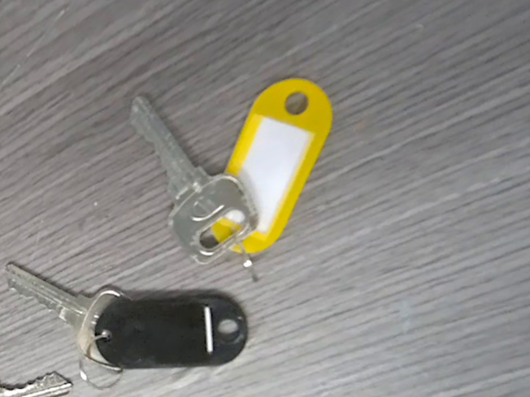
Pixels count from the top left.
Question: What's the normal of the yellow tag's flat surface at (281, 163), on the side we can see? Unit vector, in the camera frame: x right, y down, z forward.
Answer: x=0.03, y=0.05, z=-1.00

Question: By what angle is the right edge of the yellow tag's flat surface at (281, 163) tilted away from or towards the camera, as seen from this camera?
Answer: 3 deg away from the camera

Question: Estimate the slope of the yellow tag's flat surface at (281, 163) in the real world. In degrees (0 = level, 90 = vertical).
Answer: 2 deg

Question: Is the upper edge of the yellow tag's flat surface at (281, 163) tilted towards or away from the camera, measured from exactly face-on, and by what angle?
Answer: 0 deg

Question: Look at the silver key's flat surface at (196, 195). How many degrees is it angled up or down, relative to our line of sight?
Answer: 4 deg down

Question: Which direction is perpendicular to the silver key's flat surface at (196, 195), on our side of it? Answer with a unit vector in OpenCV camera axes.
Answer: x=0.04, y=0.08, z=-1.00

